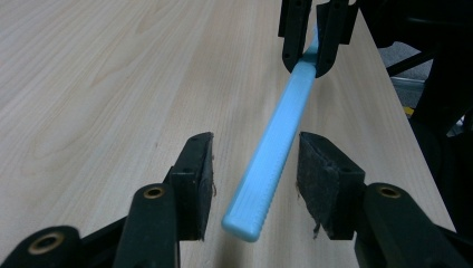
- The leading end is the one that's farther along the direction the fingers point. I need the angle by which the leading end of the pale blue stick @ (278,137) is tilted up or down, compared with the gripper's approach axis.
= up by 29°
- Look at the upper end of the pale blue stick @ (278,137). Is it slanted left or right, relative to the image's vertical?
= right
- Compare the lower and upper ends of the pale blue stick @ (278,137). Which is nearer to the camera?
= lower
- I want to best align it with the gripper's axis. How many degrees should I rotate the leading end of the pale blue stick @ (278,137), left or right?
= turn it left by 26°
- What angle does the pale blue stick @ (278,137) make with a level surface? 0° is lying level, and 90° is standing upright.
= 4°
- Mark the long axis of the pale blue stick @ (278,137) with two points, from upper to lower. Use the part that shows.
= (321,34) and (237,236)
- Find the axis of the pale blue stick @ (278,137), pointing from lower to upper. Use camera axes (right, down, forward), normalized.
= [0.39, -0.67, 0.64]
